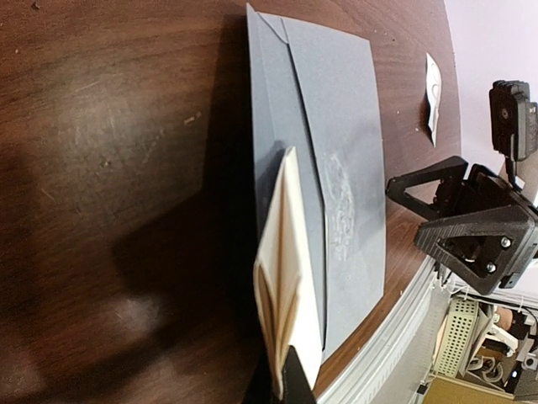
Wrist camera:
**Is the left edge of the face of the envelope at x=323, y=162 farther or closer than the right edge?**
closer

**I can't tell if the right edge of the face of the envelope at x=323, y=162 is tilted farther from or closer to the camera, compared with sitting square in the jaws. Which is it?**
farther

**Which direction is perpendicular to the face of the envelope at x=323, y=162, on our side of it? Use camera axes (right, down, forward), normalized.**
x=0.69, y=0.10, z=-0.72

